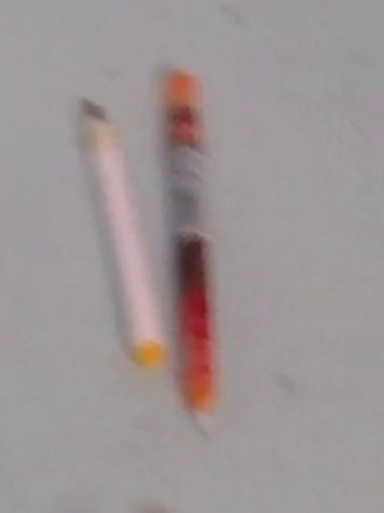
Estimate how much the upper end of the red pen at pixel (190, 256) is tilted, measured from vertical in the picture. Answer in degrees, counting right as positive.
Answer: -3
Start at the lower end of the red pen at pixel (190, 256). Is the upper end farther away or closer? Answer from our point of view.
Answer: Farther away.
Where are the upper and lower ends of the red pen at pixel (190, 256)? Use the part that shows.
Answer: (179, 71) and (200, 427)
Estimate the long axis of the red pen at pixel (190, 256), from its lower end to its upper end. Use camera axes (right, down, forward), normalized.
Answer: [-0.09, -0.90, 0.42]
